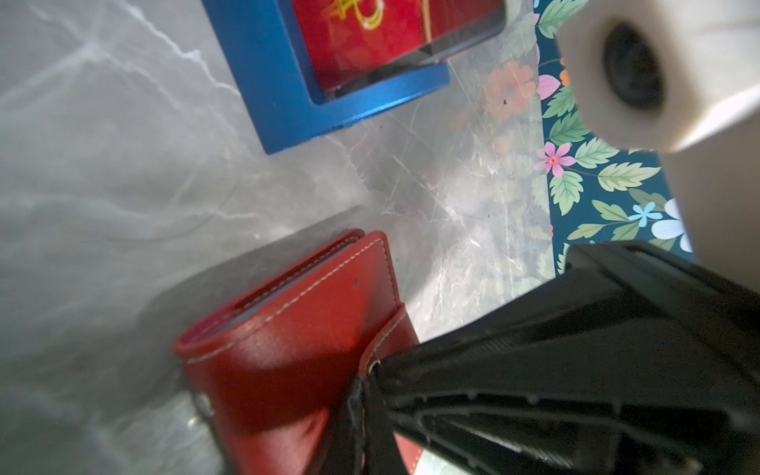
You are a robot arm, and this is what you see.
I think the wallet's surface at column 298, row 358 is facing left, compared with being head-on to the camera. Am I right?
No.
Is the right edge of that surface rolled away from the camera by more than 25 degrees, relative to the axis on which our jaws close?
Yes.
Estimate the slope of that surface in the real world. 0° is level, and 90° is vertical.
1 degree.
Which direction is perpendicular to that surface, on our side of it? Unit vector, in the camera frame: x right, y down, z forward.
(0.76, -0.01, -0.65)
